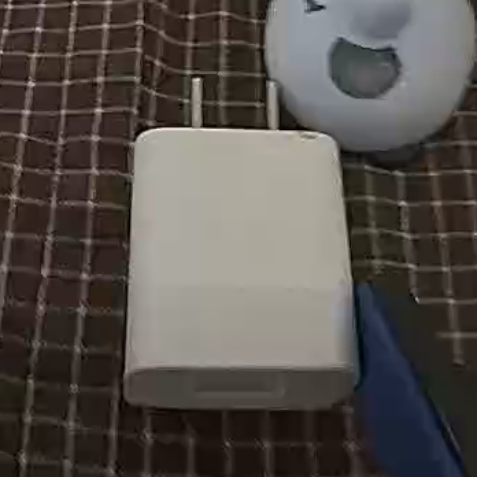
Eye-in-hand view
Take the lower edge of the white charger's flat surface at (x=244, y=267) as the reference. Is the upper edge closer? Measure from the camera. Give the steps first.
Normal (right, down, forward): [0.09, -0.44, -0.89]
Result: Nope
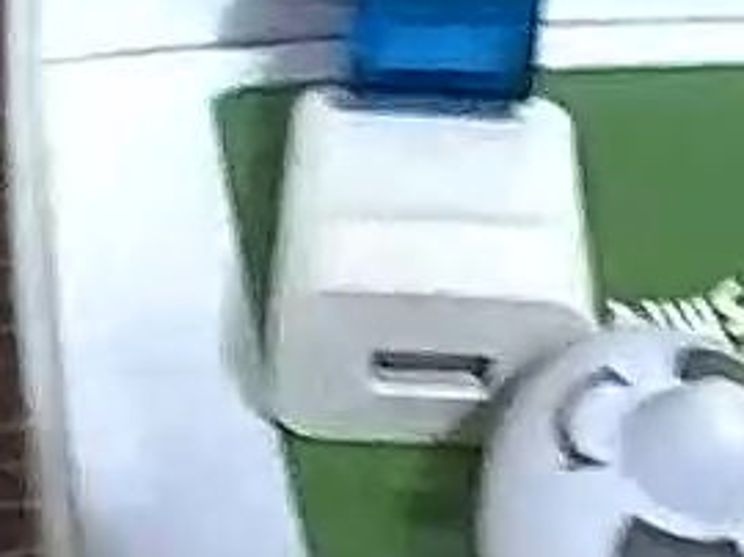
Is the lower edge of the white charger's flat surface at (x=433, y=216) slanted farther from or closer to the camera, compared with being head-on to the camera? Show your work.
Normal (right, down, forward): [0.06, -0.78, -0.63]
Result: Closer to the camera
